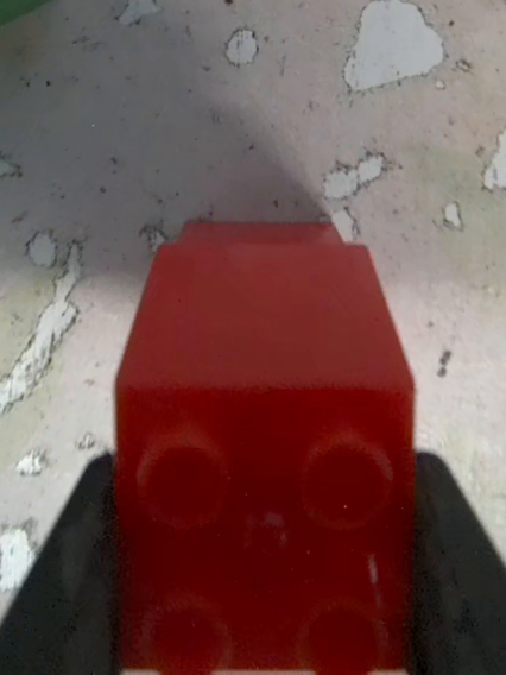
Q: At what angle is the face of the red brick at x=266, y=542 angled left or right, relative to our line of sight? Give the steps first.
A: Normal (right, down, forward): x=0.00, y=0.32, z=-0.95
Result: 1° right
